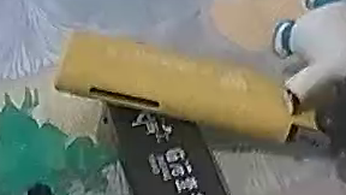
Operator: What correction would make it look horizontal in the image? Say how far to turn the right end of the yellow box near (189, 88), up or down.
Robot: Turn it 15 degrees up
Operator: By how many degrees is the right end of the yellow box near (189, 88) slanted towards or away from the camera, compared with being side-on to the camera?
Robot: 1 degree away from the camera
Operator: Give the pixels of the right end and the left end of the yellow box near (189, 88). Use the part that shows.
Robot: (319, 124) and (58, 55)
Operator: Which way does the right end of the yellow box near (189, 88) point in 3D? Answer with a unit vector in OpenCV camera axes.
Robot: x=0.97, y=0.25, z=0.01
